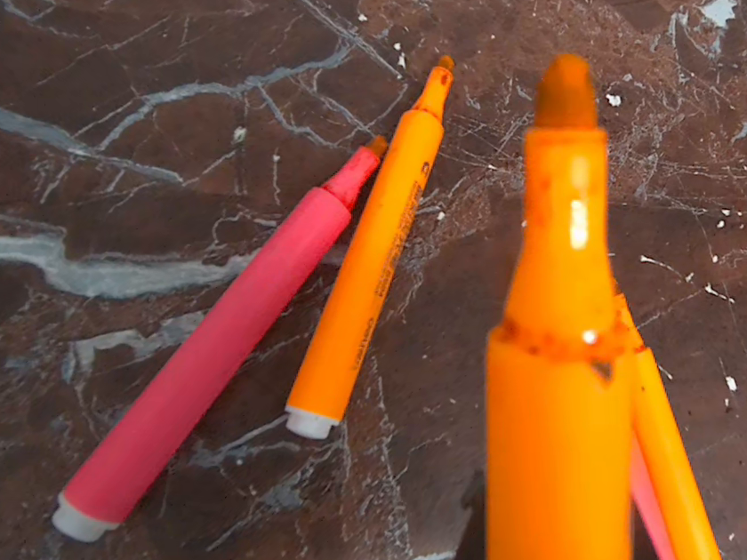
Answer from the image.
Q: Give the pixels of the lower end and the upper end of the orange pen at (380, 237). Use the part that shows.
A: (302, 436) and (450, 59)
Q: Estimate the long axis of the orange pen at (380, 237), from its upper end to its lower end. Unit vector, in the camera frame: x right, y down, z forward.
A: [-0.35, 0.92, -0.18]
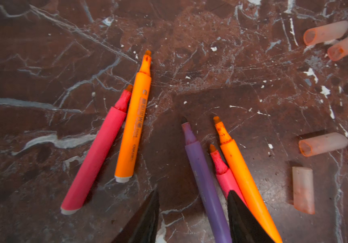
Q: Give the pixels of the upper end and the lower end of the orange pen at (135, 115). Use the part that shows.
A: (148, 50) and (122, 182)
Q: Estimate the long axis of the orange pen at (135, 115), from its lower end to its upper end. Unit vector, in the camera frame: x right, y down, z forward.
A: [0.17, -0.98, 0.09]
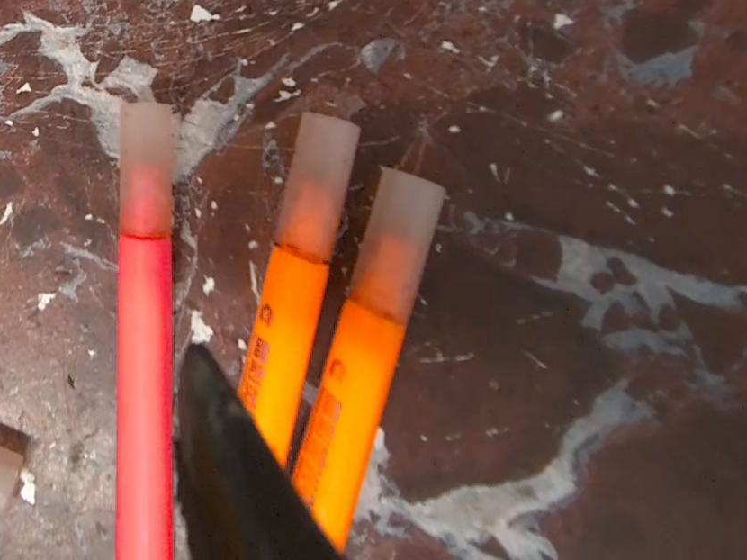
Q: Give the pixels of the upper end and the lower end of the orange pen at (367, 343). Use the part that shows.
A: (415, 176) and (312, 530)
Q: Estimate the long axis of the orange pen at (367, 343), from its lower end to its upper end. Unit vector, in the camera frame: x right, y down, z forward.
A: [0.35, -0.94, -0.05]
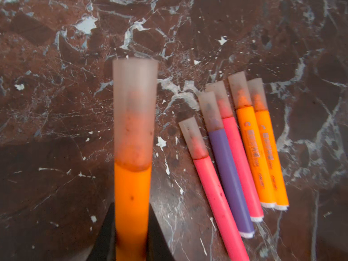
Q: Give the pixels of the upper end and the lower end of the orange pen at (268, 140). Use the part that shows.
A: (254, 78) and (284, 210)
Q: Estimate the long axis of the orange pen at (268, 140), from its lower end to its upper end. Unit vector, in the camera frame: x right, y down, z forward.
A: [-0.16, -0.99, 0.05]
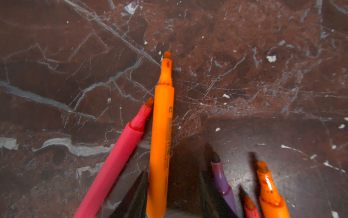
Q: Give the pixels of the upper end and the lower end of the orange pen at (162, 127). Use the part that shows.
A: (167, 51) and (156, 217)
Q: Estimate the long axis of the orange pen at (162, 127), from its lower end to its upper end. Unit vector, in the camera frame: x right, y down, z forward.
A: [0.06, -1.00, 0.05]
